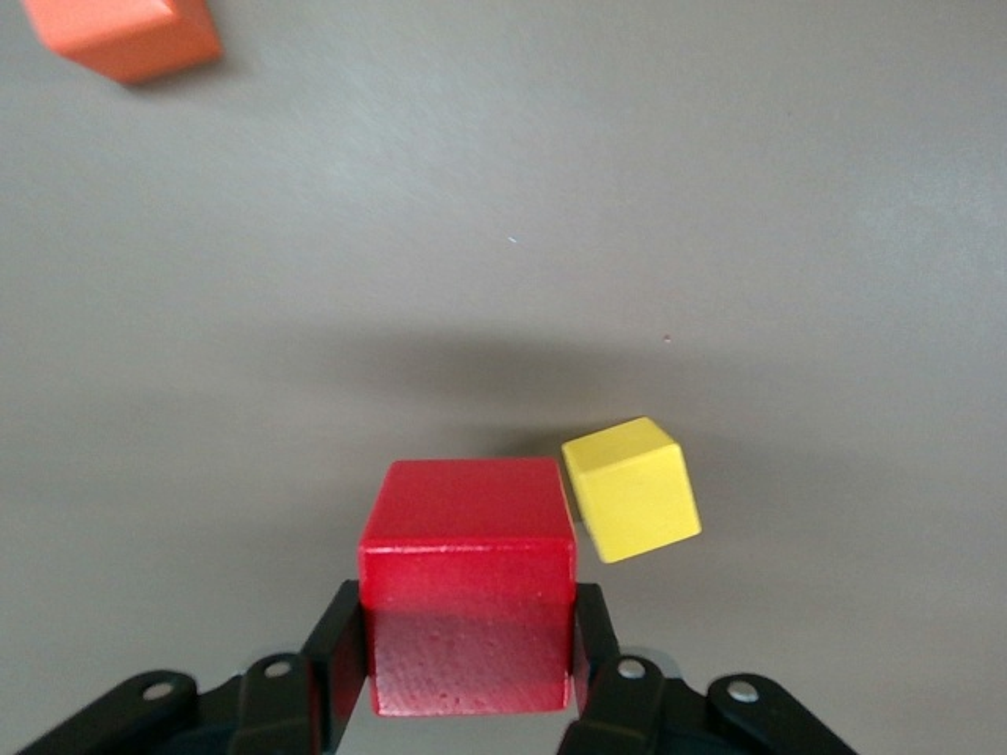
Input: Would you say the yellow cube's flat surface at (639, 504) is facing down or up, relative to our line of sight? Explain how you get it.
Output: Normal (right, down, forward): x=0.11, y=0.26, z=-0.96
Result: Down
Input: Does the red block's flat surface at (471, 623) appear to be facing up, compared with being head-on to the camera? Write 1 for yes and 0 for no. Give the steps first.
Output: Normal (right, down, forward): x=0.03, y=0.19, z=-0.98
Result: 0
